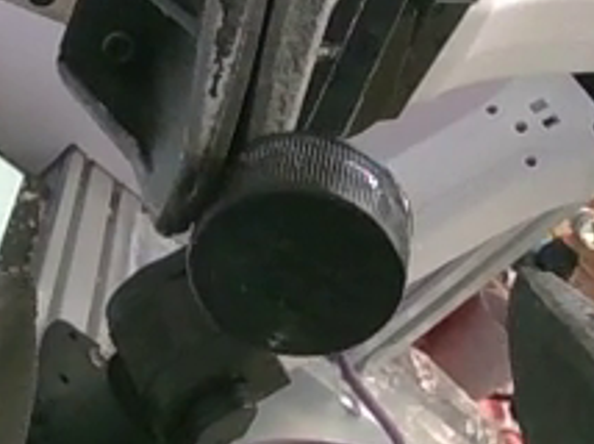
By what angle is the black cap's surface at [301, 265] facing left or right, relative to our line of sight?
Left by 8 degrees
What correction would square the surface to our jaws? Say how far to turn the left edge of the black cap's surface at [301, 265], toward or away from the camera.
Turn it toward the camera by 7 degrees
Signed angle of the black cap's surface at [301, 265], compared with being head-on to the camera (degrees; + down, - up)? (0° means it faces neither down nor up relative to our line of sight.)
38
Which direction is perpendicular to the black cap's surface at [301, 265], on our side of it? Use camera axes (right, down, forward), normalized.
(-0.12, 0.57, -0.81)
